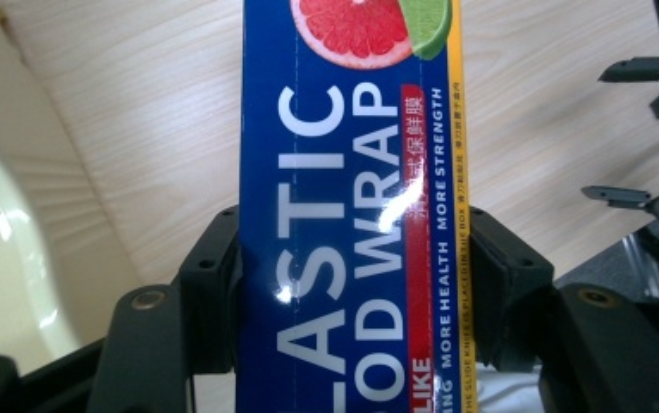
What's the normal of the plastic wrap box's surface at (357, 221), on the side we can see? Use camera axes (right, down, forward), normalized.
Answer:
x=0.07, y=-0.11, z=-0.99
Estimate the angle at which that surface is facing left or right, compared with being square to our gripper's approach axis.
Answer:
1° right
